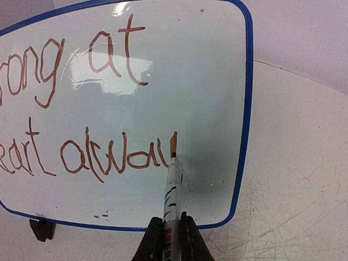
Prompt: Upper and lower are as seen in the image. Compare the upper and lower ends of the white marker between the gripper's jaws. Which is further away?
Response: Upper

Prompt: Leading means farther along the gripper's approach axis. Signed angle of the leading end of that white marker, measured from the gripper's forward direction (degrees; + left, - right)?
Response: -2

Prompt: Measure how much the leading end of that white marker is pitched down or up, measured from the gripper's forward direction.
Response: 6 deg down

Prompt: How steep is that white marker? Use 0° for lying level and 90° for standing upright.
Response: 32 deg

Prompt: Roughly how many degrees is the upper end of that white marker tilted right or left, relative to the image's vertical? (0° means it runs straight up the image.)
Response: 2 deg right

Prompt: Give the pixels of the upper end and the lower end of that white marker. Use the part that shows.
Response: 174,153 and 170,260

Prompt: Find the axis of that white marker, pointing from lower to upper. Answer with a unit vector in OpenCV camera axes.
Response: (0.01, -0.34, 0.94)

